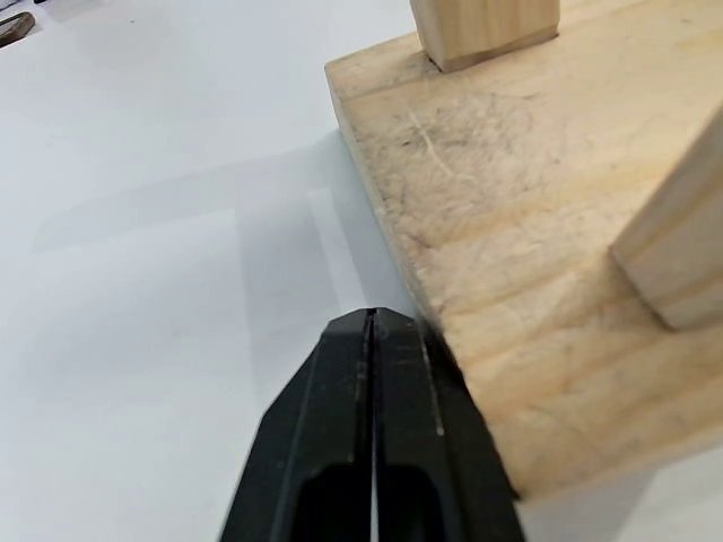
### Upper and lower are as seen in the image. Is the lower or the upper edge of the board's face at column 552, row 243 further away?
Upper.

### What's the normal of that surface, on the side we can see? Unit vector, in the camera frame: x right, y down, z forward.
[-0.17, -0.51, -0.84]

